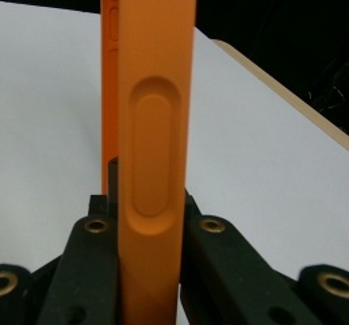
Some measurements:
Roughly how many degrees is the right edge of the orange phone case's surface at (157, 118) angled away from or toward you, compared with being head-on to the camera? Away by 10°
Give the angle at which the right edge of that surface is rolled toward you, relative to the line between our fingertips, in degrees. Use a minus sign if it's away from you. -2
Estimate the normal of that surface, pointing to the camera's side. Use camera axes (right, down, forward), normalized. x=0.23, y=0.28, z=-0.93
